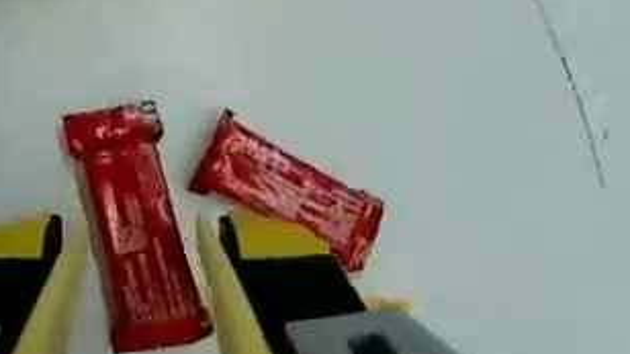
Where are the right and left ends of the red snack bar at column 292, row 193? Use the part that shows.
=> column 381, row 236 and column 203, row 146
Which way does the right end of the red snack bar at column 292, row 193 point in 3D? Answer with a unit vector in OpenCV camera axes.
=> [0.82, 0.44, 0.36]
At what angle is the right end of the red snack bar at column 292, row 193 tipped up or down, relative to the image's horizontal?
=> down by 27 degrees
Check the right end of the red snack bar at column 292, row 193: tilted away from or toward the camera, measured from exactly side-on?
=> away
